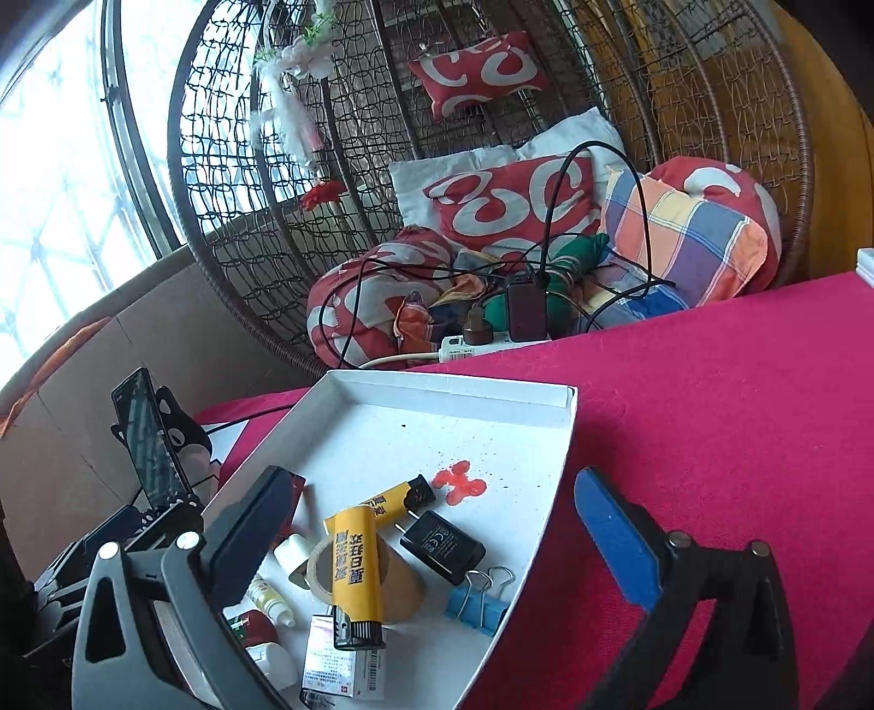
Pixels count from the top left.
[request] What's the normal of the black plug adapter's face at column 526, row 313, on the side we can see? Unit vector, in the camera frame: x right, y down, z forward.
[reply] [-0.15, 0.40, -0.90]
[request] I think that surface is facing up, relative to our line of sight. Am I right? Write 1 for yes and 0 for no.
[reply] 0
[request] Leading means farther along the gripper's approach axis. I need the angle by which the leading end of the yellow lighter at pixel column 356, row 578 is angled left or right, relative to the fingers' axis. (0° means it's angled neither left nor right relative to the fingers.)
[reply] Left by 7°
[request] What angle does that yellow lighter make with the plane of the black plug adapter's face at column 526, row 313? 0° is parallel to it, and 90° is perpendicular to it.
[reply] 72°
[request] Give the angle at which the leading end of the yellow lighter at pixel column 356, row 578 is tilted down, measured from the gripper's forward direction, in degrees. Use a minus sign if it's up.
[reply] -19
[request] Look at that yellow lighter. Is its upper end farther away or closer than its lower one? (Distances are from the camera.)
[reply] Farther away
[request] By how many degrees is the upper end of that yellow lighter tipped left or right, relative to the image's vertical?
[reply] 0°
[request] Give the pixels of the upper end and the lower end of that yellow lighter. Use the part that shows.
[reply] column 357, row 504 and column 357, row 651
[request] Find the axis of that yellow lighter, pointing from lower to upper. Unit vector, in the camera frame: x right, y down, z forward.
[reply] [-0.12, -0.52, 0.85]
